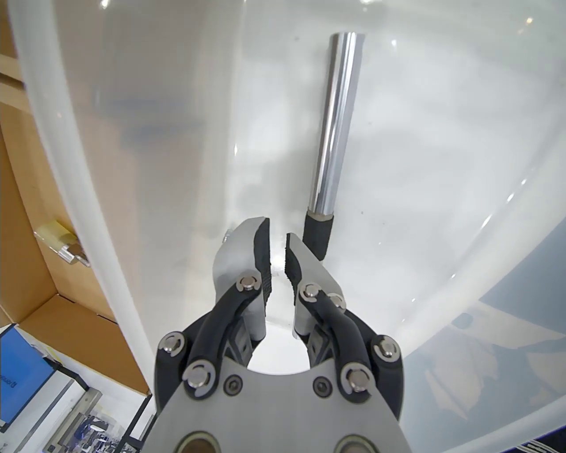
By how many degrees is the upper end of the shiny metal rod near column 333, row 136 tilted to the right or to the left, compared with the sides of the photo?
To the right by 10 degrees.
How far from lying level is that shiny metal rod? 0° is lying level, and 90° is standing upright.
2 degrees.
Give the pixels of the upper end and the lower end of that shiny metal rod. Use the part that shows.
column 350, row 32 and column 319, row 215
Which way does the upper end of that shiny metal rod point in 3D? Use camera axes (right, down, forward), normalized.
x=0.08, y=-0.89, z=-0.45
